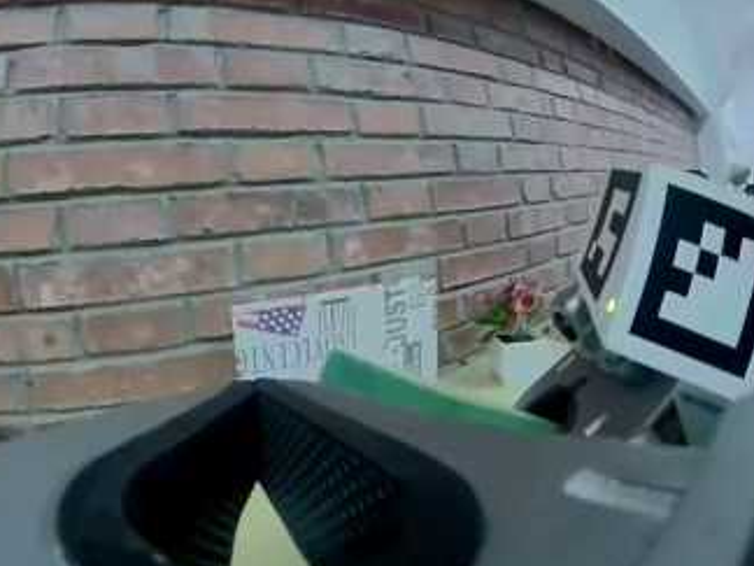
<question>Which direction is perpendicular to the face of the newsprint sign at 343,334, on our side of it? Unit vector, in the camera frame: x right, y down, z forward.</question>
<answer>[0.53, 0.14, -0.84]</answer>
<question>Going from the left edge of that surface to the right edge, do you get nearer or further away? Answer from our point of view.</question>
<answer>further away</answer>
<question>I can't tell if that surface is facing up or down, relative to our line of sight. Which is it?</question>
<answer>down</answer>
